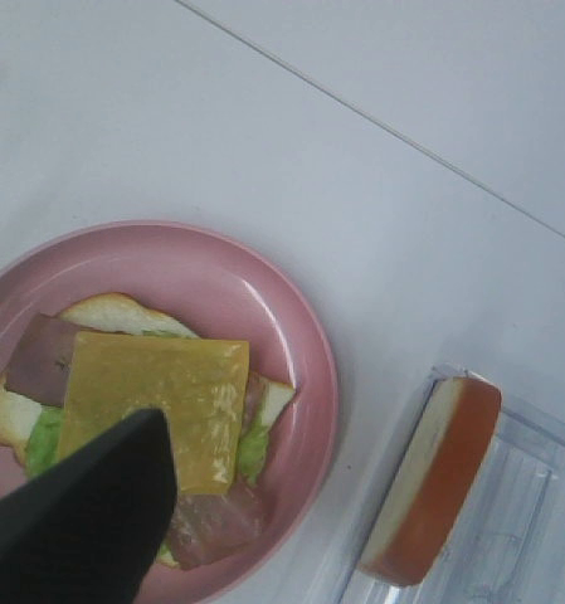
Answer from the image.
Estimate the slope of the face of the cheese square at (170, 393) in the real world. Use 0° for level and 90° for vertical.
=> 2 deg
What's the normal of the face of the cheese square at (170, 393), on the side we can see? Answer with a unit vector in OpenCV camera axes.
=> [0.10, -0.22, -0.97]
